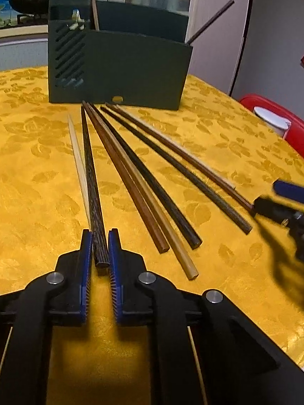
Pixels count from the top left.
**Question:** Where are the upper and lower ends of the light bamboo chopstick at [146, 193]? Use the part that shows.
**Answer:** [94, 111] and [194, 278]

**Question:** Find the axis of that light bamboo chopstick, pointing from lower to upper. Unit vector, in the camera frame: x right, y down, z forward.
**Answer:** (-0.44, -0.72, 0.53)

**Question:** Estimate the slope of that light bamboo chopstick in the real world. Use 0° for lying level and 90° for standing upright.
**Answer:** 0 deg

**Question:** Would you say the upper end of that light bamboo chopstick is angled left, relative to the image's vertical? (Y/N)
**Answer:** Y

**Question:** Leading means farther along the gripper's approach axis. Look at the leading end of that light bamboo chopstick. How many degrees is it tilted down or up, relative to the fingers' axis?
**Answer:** Up by 29 deg

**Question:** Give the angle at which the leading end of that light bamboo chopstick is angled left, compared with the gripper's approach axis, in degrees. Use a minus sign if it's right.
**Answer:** 18

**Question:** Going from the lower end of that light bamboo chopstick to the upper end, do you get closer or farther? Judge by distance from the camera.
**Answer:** Farther

